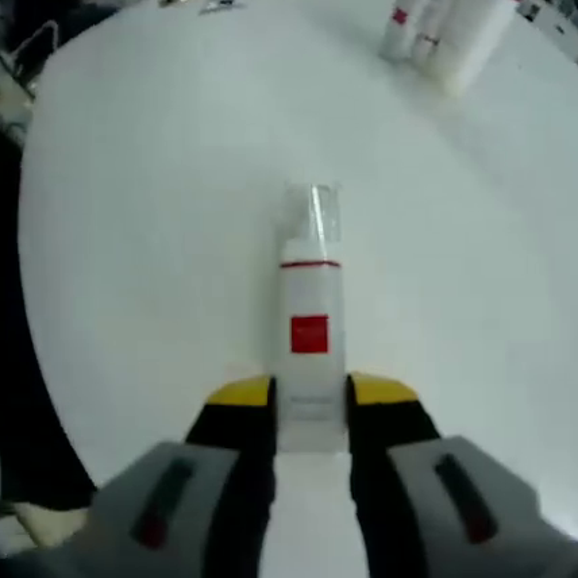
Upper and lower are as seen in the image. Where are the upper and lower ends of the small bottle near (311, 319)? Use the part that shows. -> (314, 185) and (308, 452)
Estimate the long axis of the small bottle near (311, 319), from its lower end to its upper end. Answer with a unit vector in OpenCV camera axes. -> x=0.05, y=-0.97, z=0.24
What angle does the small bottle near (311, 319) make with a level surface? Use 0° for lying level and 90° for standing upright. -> 3 degrees
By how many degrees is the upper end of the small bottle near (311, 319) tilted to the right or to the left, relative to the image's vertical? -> to the right by 1 degree
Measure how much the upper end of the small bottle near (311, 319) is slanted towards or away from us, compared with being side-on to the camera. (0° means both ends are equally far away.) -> away from us by 10 degrees
